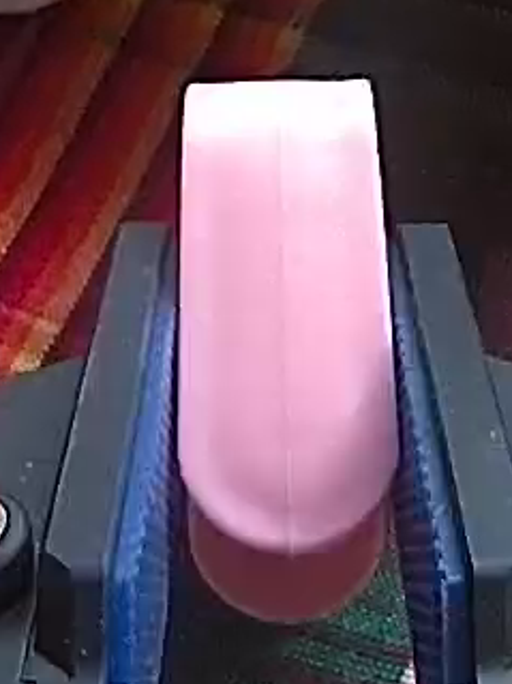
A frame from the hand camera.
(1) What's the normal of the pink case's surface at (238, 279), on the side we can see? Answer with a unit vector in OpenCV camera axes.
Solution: (-0.08, -0.42, -0.90)
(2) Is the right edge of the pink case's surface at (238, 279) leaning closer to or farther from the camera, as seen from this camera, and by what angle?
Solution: Closer to the camera by 6°
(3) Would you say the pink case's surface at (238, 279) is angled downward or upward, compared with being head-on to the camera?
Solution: Upward
